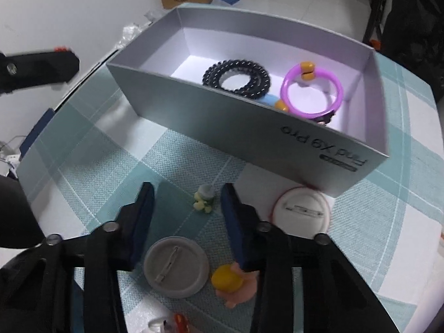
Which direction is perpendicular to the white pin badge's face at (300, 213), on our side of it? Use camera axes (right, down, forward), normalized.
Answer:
(-0.08, -0.37, -0.93)
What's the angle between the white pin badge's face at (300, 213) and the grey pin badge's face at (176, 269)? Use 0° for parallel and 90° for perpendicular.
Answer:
2°
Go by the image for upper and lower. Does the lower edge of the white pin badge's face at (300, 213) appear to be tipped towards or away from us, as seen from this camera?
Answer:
towards us
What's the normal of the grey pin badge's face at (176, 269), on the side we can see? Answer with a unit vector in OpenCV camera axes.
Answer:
(-0.07, -0.40, -0.91)
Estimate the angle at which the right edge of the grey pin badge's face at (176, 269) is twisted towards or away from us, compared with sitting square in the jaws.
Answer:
13° towards us
